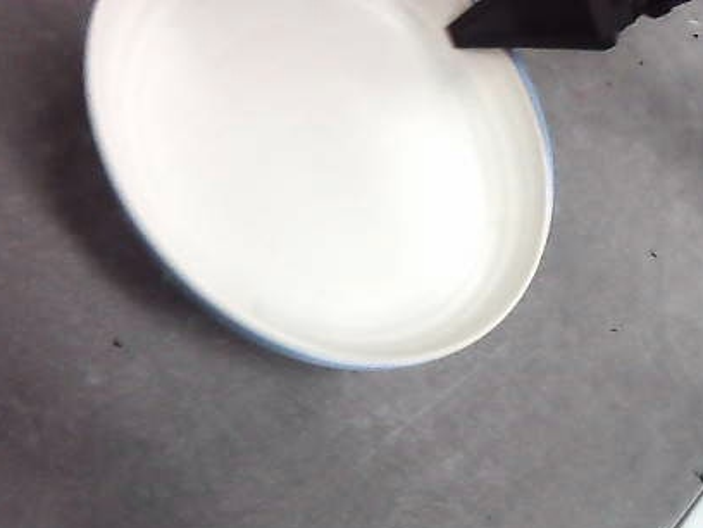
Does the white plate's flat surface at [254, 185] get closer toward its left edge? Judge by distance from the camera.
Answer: Yes
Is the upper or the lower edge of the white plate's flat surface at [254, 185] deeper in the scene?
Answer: The upper edge
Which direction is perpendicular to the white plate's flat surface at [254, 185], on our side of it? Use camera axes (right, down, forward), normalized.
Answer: [0.29, -0.28, -0.91]
